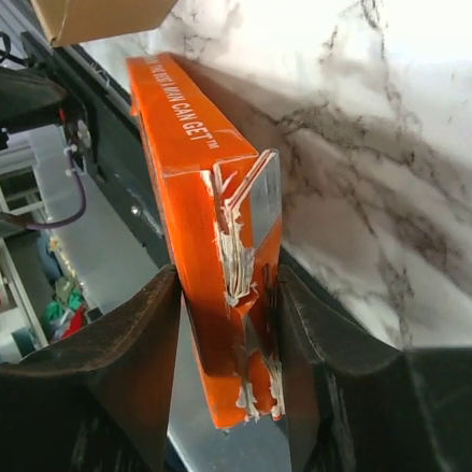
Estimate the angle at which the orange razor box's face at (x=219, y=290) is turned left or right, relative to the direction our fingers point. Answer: left by 4 degrees
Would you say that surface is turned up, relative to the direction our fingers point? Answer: yes
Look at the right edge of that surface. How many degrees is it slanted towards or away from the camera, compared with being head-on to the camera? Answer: towards the camera by 8 degrees
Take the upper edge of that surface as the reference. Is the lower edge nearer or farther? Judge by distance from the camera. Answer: farther
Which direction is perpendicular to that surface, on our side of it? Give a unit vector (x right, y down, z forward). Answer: (-0.08, 0.48, -0.87)
